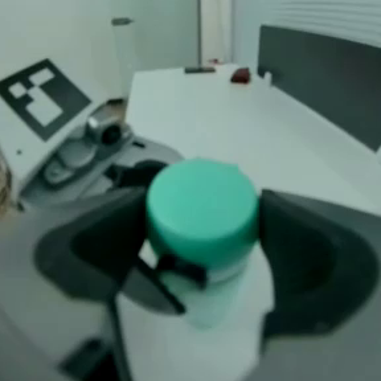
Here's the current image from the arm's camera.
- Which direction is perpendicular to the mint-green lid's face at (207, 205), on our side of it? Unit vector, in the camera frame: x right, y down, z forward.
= x=0.03, y=-0.49, z=-0.87
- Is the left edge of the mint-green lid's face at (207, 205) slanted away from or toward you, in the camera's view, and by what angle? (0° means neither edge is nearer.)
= 6 degrees toward me
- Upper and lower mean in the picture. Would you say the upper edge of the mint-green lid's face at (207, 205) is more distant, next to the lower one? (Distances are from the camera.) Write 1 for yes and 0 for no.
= 1
